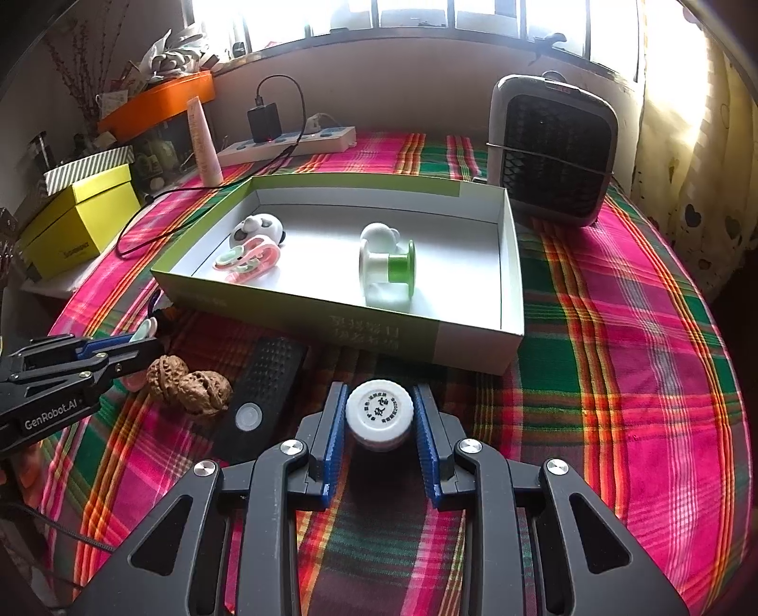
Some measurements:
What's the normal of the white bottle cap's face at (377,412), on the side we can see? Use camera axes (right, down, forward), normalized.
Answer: x=-0.13, y=-0.61, z=-0.79
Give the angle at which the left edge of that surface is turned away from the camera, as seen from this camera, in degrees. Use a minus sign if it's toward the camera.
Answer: 8
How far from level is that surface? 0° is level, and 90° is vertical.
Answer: 6°
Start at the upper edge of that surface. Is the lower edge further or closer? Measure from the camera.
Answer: closer
